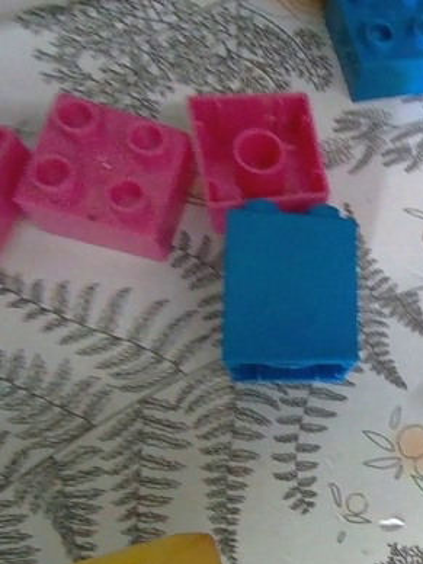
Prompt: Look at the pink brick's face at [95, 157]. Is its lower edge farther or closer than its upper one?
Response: closer

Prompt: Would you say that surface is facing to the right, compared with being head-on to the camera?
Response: no

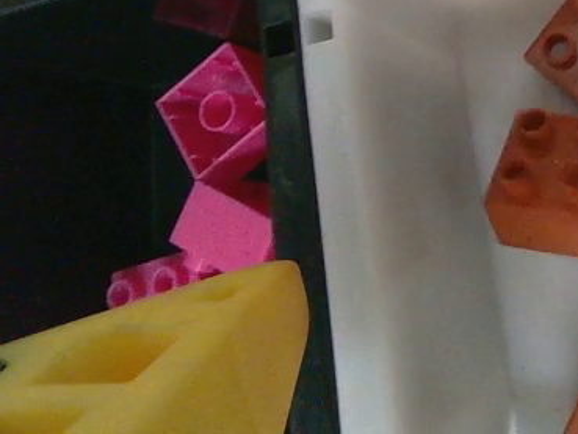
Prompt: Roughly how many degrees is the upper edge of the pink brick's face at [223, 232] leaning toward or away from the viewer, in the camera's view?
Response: 5 degrees toward the viewer

